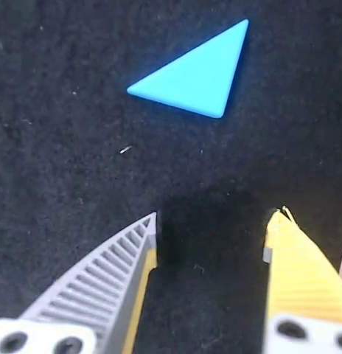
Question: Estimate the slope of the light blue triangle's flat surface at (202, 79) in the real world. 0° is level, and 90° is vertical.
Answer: 6 degrees

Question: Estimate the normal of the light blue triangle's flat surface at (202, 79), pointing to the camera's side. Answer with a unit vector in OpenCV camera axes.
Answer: x=0.02, y=0.01, z=-1.00

